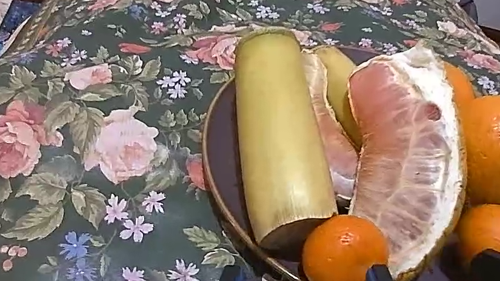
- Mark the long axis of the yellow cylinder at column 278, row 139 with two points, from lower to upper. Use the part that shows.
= column 296, row 249 and column 262, row 29
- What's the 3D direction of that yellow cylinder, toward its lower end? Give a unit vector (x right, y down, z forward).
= [0.10, 0.85, -0.52]
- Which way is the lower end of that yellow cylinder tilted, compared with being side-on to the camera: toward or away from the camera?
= toward
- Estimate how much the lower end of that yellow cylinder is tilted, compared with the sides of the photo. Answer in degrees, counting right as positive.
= 9
